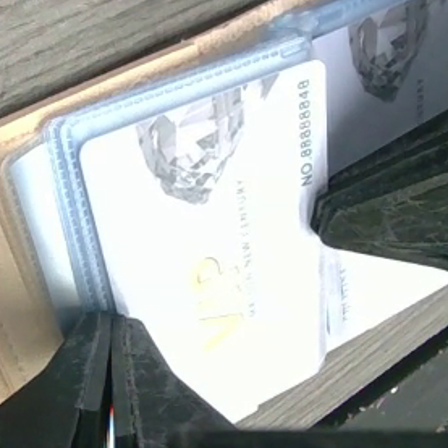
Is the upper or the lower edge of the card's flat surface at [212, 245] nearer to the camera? Upper
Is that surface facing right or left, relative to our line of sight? Right
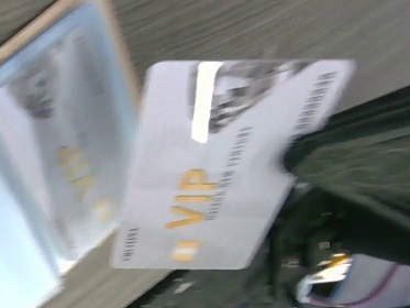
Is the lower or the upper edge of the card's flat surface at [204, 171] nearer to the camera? Upper
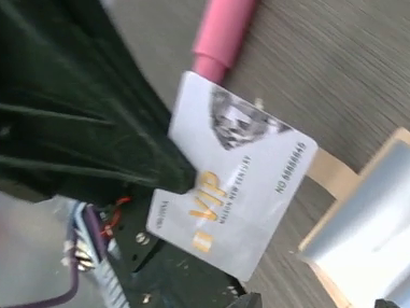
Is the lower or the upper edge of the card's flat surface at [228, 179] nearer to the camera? Upper
